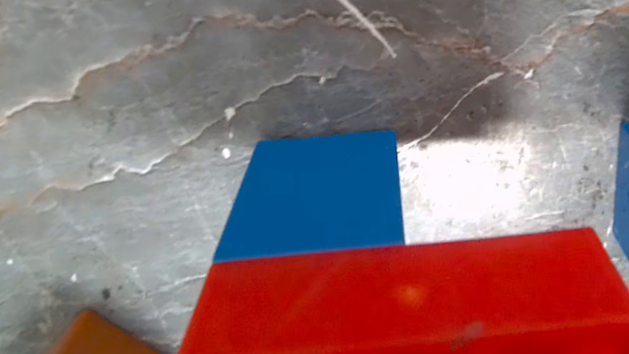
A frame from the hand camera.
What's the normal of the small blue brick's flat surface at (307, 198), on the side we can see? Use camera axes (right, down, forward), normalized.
(-0.11, -0.84, -0.53)
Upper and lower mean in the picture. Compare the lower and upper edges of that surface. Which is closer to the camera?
The lower edge.
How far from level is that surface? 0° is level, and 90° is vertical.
90 deg.
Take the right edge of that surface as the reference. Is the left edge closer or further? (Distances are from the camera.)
Further.
